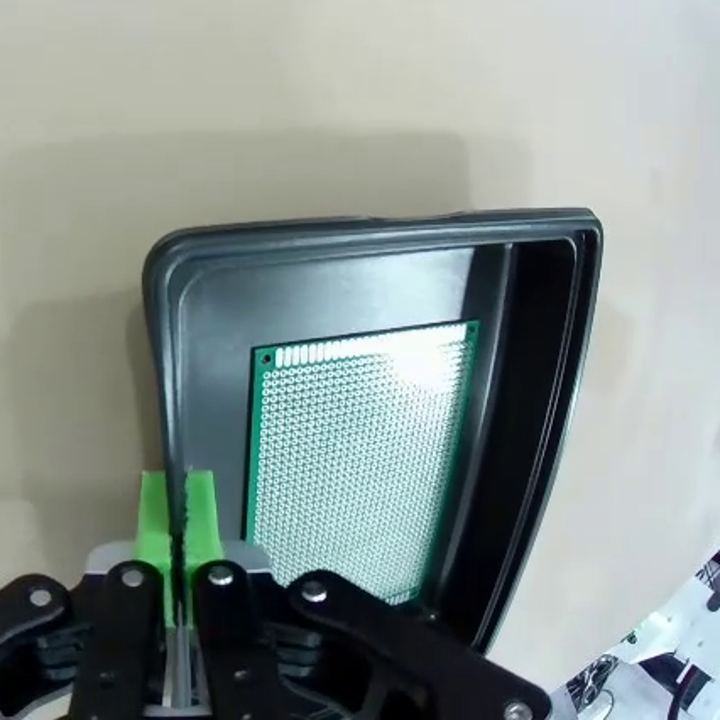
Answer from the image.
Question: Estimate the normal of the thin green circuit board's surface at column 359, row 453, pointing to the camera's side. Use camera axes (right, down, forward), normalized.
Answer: (0.52, 0.38, -0.77)

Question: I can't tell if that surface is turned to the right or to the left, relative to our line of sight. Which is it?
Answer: Right

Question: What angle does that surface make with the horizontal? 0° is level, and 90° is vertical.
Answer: 3 degrees

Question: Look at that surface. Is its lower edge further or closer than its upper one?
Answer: Further

